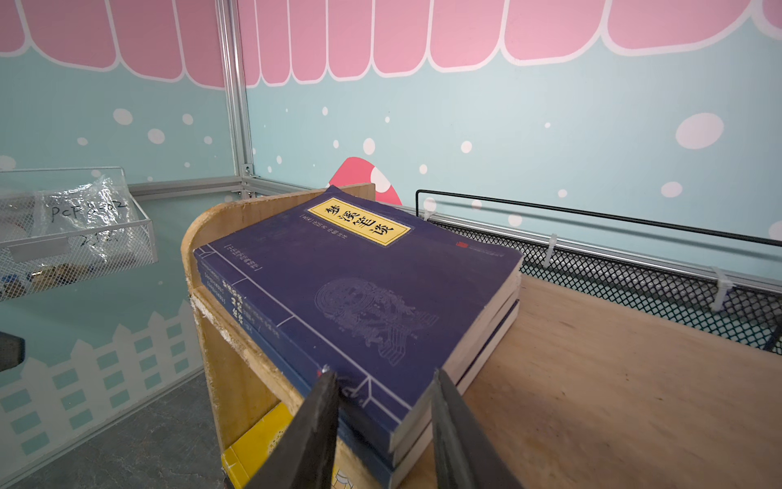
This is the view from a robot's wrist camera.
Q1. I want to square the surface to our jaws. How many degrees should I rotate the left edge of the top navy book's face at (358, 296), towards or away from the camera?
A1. Turn it 3° towards the camera

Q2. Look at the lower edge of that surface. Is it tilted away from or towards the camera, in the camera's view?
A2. Towards

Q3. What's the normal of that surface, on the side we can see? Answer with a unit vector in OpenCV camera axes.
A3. (-0.04, -0.87, -0.49)

